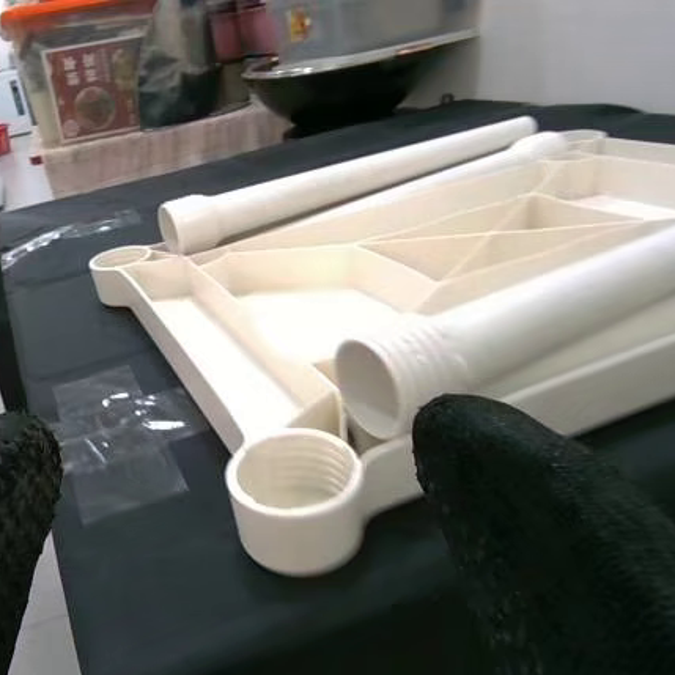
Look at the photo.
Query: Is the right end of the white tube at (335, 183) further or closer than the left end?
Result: further
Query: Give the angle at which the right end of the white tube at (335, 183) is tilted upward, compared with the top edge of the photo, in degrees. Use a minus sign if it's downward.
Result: 16
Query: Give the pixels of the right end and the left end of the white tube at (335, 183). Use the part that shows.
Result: (536, 126) and (162, 233)
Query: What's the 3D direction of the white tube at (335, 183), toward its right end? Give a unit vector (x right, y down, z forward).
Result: x=0.81, y=-0.31, z=0.49
